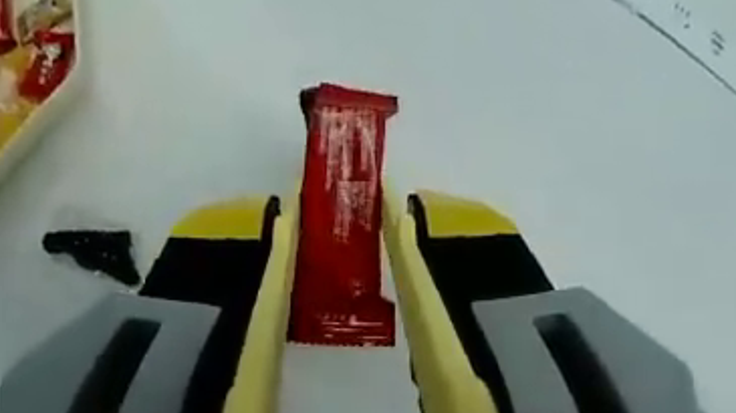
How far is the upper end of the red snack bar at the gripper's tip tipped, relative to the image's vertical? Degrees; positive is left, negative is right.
-4

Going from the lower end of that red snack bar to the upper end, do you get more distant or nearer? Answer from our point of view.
More distant.

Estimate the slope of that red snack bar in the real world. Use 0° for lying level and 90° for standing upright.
6 deg.

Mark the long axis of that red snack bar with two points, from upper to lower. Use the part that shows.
[349, 86] and [332, 345]

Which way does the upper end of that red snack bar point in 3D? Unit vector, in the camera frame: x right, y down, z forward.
(0.03, -0.95, 0.30)

